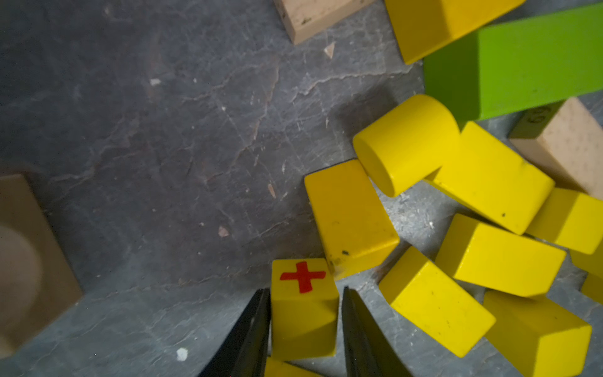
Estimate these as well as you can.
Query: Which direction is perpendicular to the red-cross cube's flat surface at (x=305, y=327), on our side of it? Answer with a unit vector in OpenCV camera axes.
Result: (0.07, 0.23, -0.97)
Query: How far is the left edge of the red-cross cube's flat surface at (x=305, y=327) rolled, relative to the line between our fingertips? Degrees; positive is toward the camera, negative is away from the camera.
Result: 4
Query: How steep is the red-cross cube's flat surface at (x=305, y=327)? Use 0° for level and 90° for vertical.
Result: 2 degrees.
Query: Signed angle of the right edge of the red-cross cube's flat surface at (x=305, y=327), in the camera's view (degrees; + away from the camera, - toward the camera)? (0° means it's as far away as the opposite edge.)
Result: 7
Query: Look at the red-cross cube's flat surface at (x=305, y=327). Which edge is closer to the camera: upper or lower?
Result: Upper.
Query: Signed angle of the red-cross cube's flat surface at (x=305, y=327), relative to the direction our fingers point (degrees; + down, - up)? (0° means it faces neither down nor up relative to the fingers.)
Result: -15
